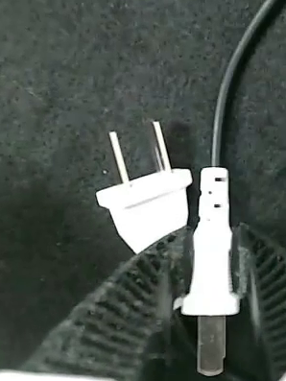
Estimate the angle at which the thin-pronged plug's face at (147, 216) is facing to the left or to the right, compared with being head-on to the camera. left by 1 deg
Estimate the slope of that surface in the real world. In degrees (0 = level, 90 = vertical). 17 deg
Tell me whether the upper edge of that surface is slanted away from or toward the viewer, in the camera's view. toward
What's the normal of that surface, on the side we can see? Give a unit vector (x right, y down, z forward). x=-0.02, y=0.19, z=-0.98
